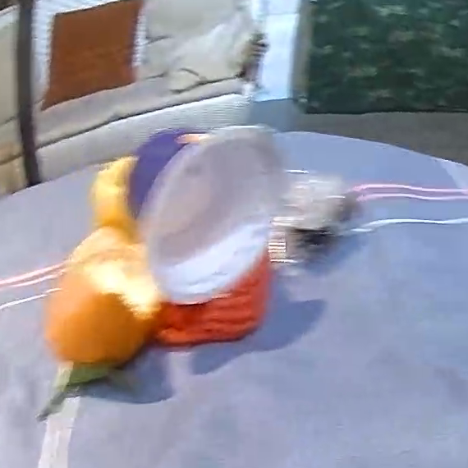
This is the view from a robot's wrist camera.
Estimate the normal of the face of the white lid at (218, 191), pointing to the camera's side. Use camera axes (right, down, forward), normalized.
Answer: x=0.46, y=0.51, z=-0.73
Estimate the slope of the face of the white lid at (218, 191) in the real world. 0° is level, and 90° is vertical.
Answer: 78°
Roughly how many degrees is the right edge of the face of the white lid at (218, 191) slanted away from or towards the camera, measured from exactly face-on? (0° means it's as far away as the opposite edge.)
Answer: away by 28°
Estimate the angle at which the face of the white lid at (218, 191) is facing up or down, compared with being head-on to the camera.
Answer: down by 30°
